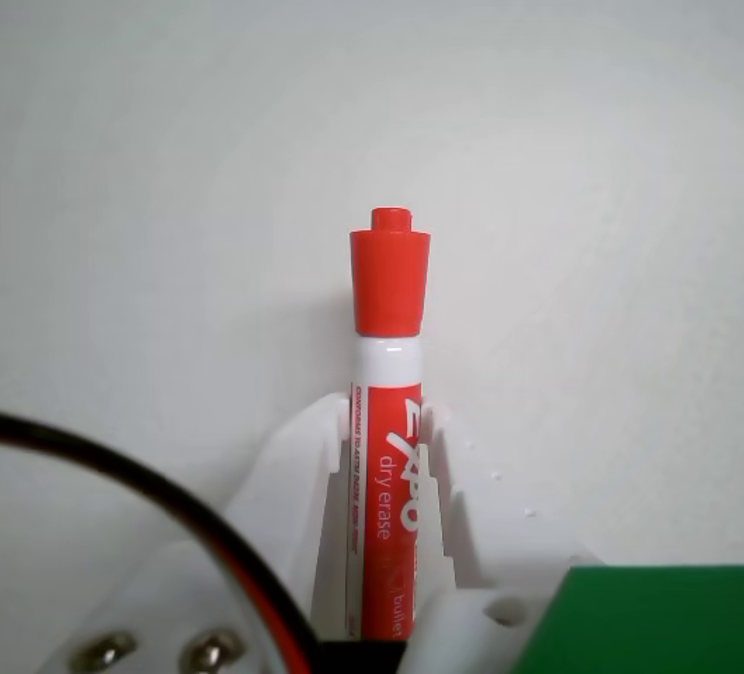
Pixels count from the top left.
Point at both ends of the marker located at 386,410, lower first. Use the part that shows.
383,639 and 389,208
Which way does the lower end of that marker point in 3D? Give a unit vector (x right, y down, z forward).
x=-0.01, y=1.00, z=0.10
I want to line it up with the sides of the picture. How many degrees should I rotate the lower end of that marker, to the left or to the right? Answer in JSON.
{"turn": "right", "degrees": 1}
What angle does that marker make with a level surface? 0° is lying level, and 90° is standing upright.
7 deg
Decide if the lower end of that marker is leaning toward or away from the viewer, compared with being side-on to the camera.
away
